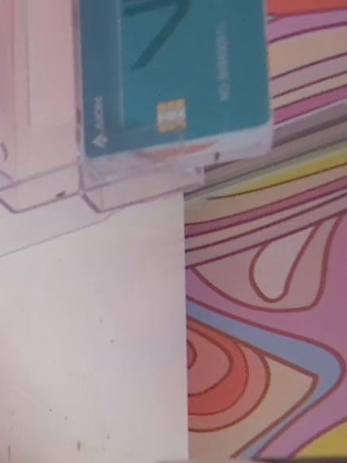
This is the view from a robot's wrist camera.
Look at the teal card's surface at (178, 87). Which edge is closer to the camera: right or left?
left
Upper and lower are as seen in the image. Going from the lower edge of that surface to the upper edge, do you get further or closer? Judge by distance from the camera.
further
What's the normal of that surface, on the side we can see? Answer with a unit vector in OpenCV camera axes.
[0.31, -0.37, -0.87]
